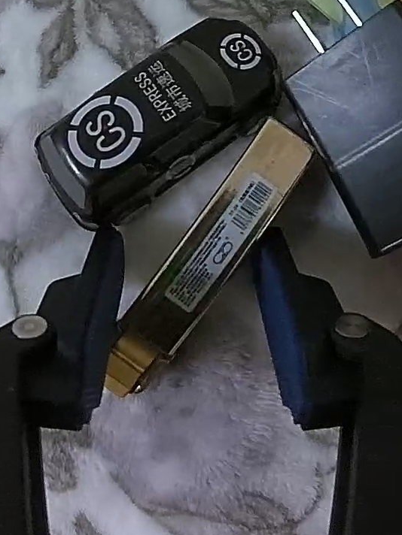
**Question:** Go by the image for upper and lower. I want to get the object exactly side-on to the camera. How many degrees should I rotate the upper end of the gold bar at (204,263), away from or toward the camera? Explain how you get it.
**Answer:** Ends: upper (291,130); lower (110,390)
Axis, lower to upper (right, down, forward): (0.56, -0.83, -0.02)
Result: turn it away from the camera by 1 degree

